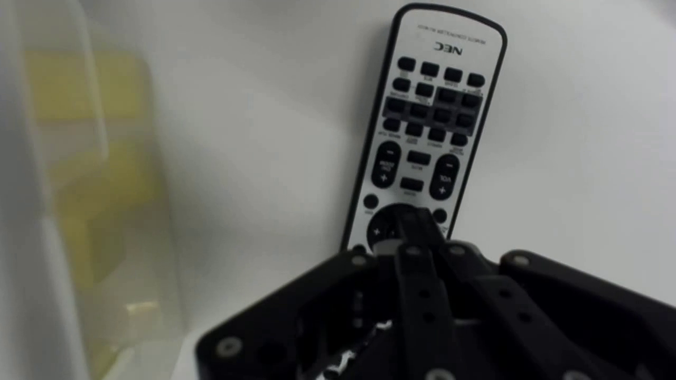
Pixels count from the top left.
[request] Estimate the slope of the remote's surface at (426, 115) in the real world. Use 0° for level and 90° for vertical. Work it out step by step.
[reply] Normal (right, down, forward): [-0.03, 0.25, -0.97]
Up: [0.03, 0.22, -0.98]
Result: 4 deg.
